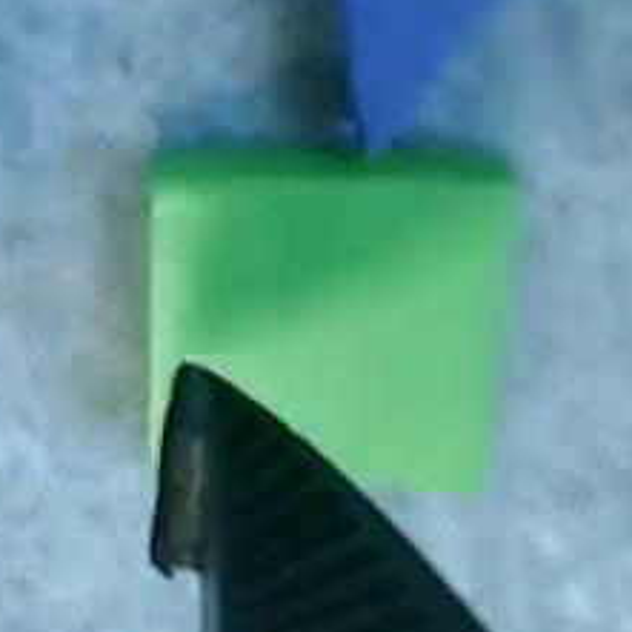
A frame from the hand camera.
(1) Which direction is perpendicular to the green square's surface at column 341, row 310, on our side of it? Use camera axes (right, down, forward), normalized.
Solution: [0.06, 0.44, -0.89]
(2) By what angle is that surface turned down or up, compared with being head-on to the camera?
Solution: 26° down
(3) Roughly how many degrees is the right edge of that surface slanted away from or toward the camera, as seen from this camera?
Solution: 5° away
